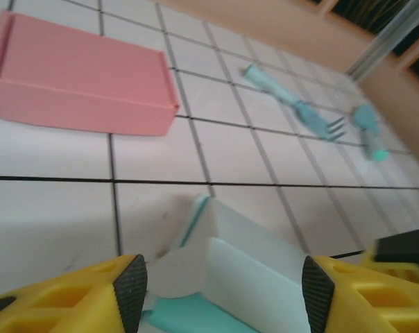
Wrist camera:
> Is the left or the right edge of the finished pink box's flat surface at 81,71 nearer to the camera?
left
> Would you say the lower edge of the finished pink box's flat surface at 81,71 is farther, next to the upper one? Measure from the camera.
no
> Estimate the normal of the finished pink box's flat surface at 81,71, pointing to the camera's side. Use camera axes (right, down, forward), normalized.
(0.42, -0.58, -0.70)
